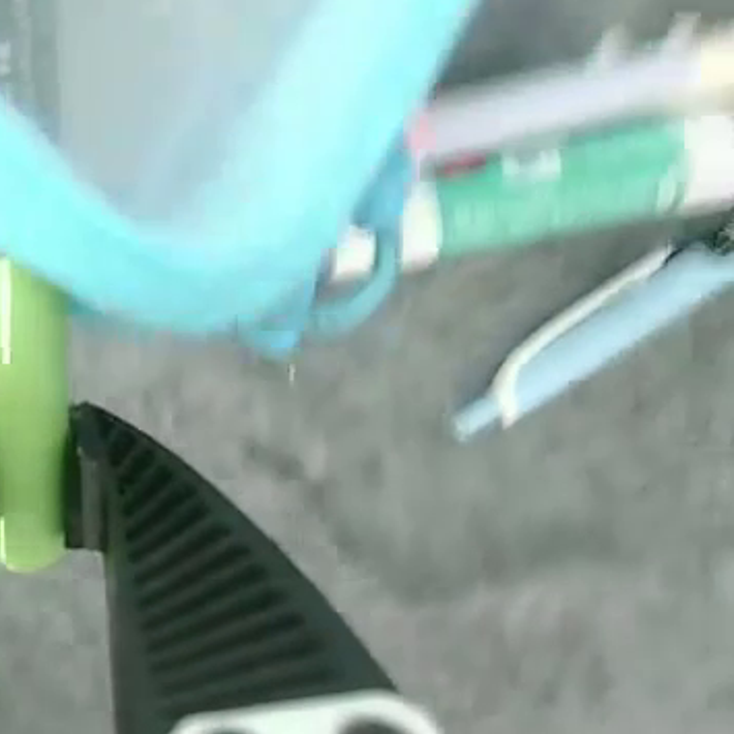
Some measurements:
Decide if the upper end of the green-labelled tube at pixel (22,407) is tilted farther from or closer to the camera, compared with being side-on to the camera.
Closer

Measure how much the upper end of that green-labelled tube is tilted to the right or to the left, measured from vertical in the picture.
2° left

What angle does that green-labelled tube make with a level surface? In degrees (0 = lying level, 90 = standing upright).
3°

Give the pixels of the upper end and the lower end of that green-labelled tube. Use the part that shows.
(15,250) and (28,571)

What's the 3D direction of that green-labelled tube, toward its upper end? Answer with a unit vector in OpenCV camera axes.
(0.10, -0.90, -0.42)

